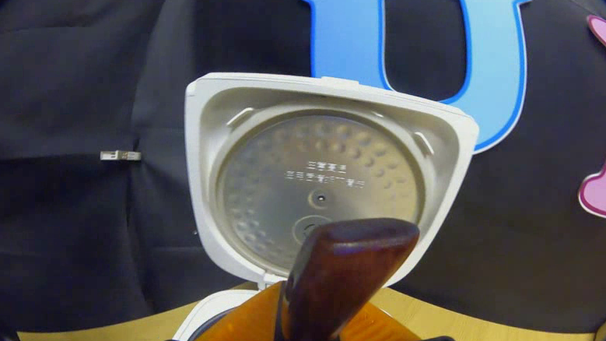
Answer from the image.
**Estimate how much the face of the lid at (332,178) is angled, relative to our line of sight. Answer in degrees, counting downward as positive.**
22

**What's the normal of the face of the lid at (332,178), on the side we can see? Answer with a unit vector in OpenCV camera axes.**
[-0.04, 0.33, -0.94]

